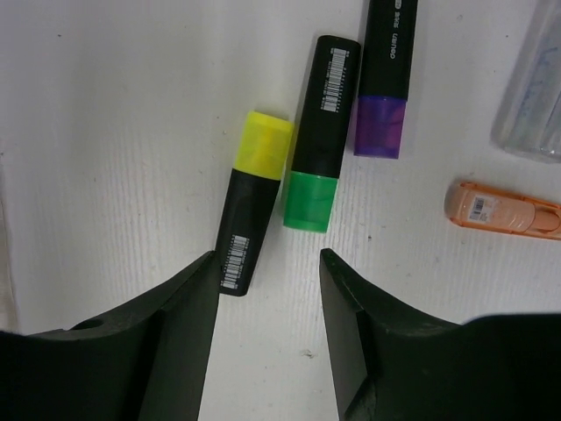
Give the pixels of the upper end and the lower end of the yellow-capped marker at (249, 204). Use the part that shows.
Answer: (269, 115) and (229, 294)
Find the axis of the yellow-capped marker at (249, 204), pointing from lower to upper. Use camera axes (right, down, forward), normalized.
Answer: x=0.23, y=-0.96, z=-0.18
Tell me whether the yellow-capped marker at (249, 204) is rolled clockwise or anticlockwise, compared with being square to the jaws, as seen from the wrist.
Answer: clockwise
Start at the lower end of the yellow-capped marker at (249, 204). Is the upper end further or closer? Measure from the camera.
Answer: closer
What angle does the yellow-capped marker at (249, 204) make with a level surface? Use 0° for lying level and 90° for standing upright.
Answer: 0 deg
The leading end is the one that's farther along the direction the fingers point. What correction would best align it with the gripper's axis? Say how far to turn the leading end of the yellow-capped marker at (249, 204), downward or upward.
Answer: turn it 51 deg downward
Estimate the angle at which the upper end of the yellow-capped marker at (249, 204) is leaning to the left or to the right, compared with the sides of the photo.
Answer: 12 deg to the right
